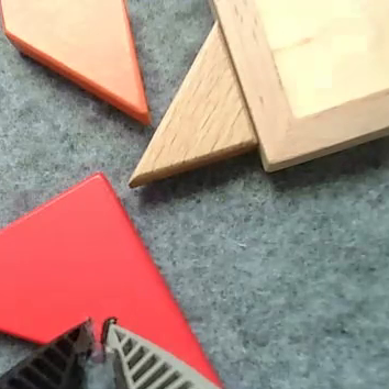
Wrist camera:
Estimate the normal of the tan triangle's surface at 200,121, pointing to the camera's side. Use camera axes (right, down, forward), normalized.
(0.01, -0.24, -0.97)
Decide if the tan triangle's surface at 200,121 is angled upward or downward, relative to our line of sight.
up
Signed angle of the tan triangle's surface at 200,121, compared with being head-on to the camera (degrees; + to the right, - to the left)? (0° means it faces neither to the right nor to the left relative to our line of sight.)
1
